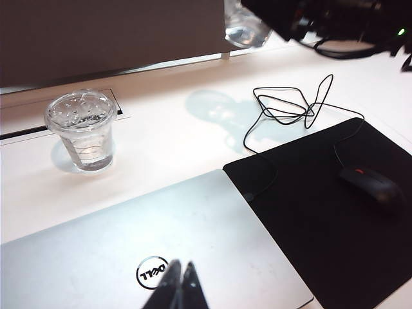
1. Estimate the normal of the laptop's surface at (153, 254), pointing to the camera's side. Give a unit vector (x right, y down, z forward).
(0.08, -0.69, -0.72)
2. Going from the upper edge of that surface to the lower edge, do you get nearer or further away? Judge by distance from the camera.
nearer
